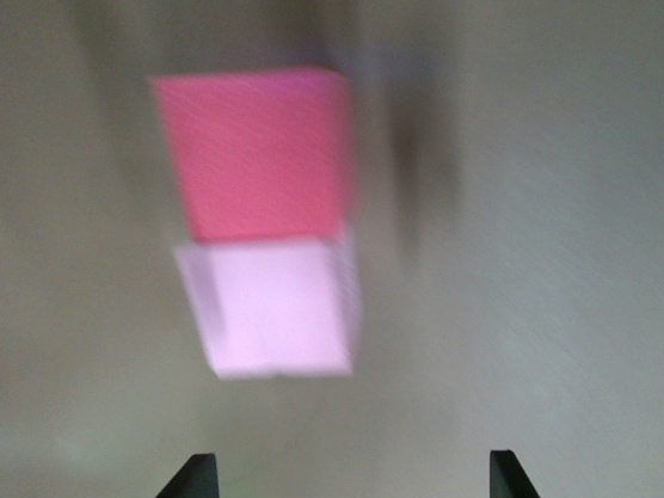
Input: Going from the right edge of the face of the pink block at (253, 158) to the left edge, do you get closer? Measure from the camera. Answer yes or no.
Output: No
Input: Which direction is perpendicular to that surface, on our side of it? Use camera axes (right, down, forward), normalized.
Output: [-0.13, 0.31, -0.94]
